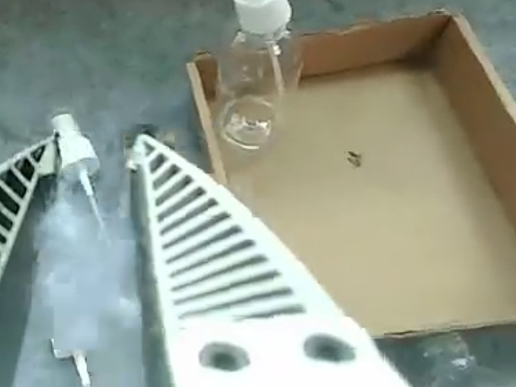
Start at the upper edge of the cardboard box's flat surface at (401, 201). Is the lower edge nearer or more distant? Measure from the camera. nearer
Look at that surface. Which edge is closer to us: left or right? left
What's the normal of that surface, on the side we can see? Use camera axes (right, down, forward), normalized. (0.11, -0.34, -0.93)
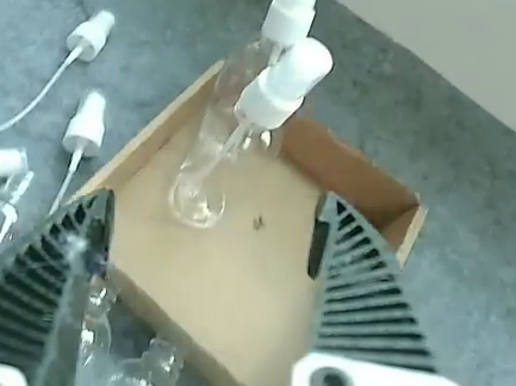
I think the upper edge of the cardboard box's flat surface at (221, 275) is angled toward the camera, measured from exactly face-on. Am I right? no
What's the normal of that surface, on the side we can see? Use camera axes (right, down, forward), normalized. (0.37, -0.43, -0.83)
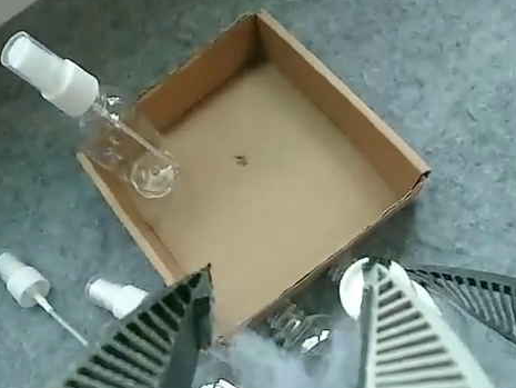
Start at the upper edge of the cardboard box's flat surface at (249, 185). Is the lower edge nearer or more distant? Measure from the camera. nearer
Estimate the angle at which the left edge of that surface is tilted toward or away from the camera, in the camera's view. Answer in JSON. {"direction": "away", "degrees": 9}
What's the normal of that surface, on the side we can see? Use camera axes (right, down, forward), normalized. (-0.14, -0.31, -0.94)
